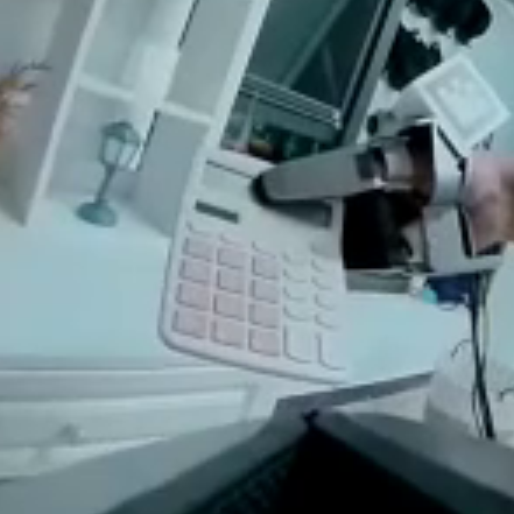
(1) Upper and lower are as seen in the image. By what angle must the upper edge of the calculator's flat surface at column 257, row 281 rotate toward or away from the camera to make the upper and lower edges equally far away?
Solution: turn it 33° toward the camera
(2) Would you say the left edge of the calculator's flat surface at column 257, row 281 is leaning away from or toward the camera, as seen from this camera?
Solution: toward the camera
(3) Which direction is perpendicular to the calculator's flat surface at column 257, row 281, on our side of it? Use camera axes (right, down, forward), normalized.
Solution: (0.40, -0.53, -0.74)
